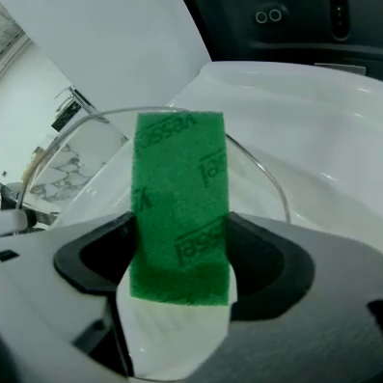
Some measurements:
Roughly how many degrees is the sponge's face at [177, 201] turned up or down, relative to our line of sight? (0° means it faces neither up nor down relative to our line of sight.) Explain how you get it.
Normal (right, down, forward): (0.03, 0.05, -1.00)
Result: Down by 7°.
